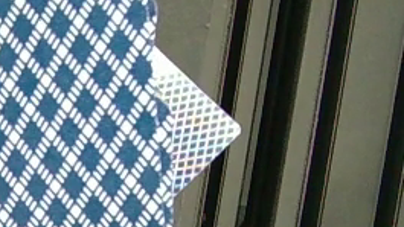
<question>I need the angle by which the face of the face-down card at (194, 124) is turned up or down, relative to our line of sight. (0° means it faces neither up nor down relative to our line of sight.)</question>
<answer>Up by 3°</answer>
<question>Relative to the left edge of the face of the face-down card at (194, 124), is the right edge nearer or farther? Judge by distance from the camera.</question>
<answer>Farther</answer>
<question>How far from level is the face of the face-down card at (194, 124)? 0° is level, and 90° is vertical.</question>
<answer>2°</answer>
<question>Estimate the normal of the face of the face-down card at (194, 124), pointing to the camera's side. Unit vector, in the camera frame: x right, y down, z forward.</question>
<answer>(0.29, -0.06, -0.95)</answer>
